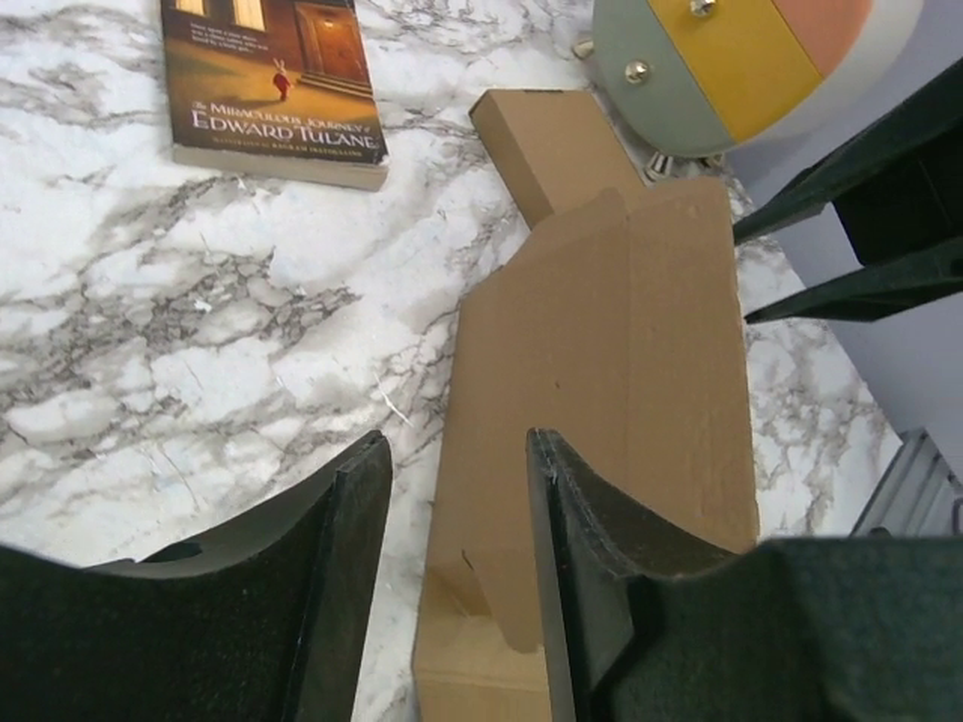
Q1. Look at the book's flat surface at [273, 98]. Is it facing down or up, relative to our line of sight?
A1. up

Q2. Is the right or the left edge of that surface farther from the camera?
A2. right

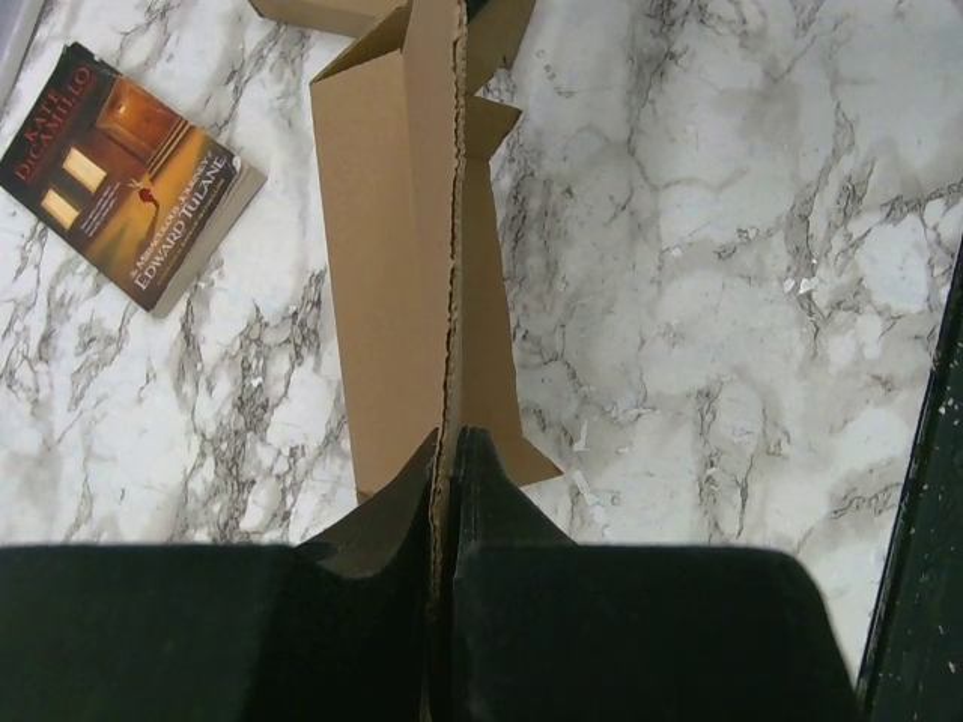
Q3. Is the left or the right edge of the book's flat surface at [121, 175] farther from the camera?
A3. left

